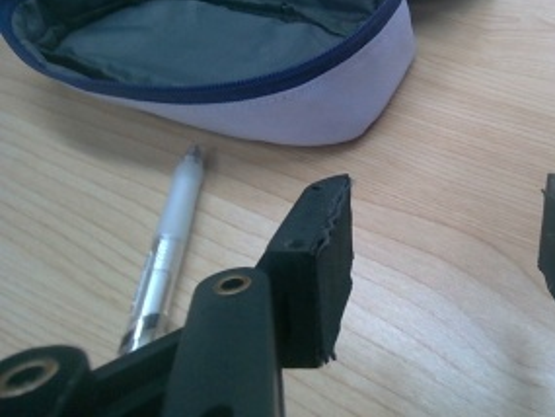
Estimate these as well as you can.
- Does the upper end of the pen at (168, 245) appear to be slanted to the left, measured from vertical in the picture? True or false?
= False.
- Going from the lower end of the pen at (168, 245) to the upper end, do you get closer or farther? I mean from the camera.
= Farther.
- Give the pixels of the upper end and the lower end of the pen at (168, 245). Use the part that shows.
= (196, 147) and (136, 354)
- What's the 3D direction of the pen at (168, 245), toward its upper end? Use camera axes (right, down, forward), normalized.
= (0.08, -0.81, 0.58)
